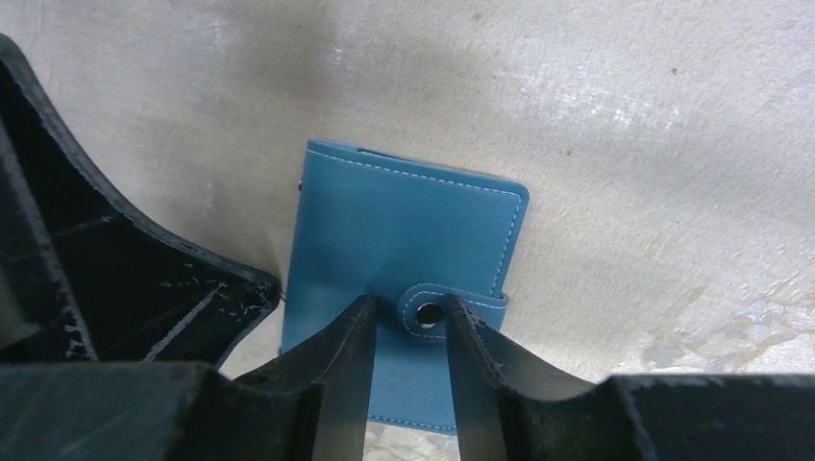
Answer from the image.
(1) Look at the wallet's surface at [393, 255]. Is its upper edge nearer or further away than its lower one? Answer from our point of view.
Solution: nearer
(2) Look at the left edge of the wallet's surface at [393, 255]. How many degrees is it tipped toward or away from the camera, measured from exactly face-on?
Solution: 2 deg away
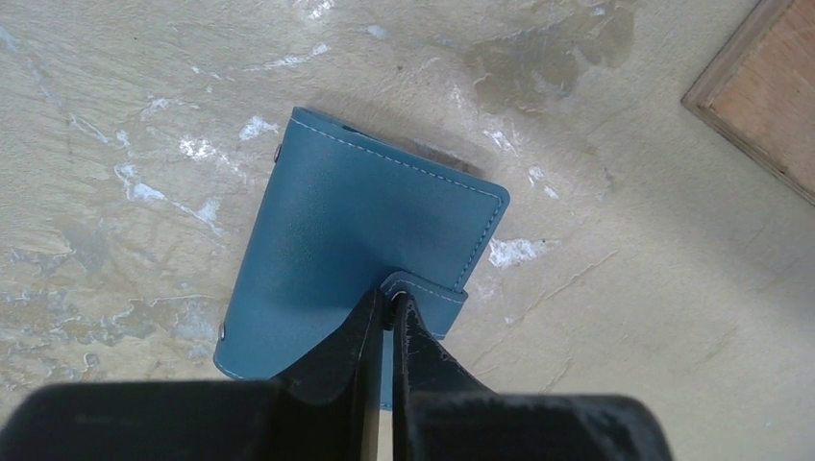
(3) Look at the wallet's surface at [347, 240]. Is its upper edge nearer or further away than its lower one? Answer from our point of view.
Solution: nearer
